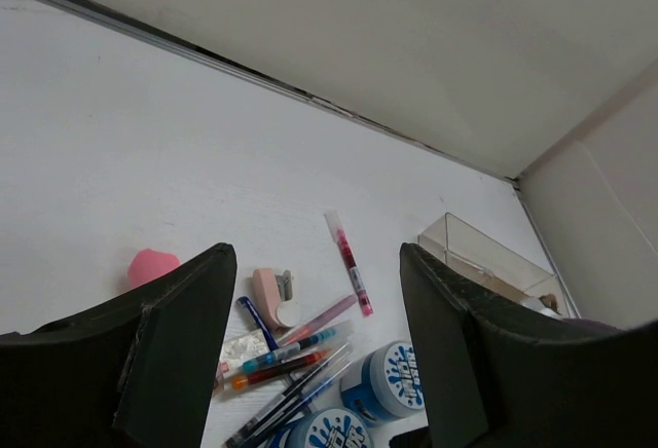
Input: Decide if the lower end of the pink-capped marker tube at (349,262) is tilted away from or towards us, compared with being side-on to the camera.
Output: towards
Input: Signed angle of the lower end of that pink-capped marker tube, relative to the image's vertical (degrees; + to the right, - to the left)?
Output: 21
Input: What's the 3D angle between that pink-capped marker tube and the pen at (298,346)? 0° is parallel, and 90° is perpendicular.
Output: 78 degrees
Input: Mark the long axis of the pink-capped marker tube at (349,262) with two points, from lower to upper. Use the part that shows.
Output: (370,315) and (329,211)
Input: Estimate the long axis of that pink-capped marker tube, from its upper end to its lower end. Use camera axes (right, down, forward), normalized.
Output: (0.32, 0.83, -0.46)
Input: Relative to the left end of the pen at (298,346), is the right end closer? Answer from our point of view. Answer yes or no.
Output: no
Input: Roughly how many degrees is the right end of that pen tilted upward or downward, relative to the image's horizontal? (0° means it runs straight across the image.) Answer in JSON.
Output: {"direction": "up", "degrees": 23}
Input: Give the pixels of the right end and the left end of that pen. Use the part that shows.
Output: (352,323) and (242,370)
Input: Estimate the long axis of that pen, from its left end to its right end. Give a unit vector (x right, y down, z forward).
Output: (0.63, -0.06, 0.77)
